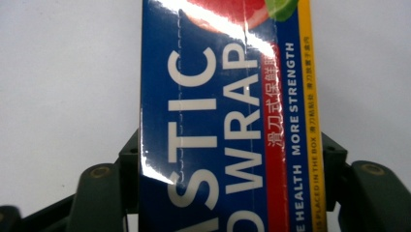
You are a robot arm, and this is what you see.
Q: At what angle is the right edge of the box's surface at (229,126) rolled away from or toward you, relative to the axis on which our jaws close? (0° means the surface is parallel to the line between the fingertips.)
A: 5° toward.
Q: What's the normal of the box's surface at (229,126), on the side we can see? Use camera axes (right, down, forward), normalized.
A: (-0.07, -0.09, -0.99)
